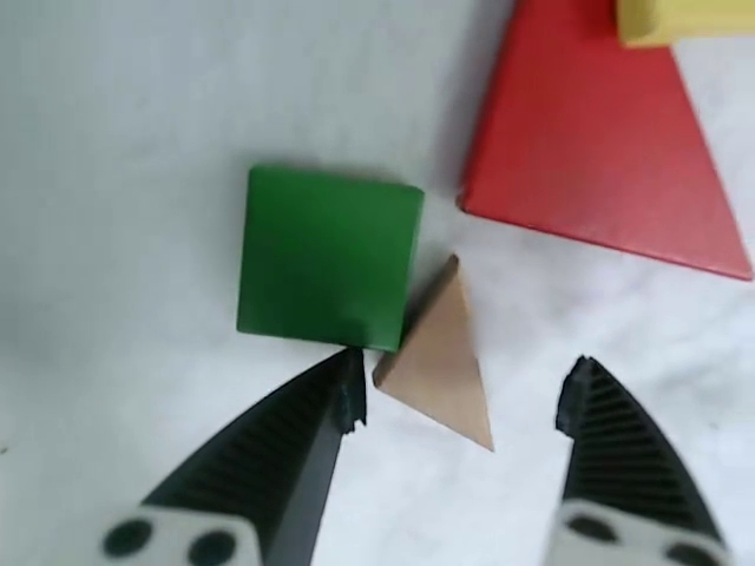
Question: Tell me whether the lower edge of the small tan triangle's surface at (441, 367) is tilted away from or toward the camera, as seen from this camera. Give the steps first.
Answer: Normal (right, down, forward): [0.16, 0.29, -0.94]
Result: Away from the camera

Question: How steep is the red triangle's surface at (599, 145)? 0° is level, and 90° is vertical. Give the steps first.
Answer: Normal (right, down, forward): [0.05, 0.32, -0.95]
Up: [0.04, 0.33, -0.94]
Result: 1°

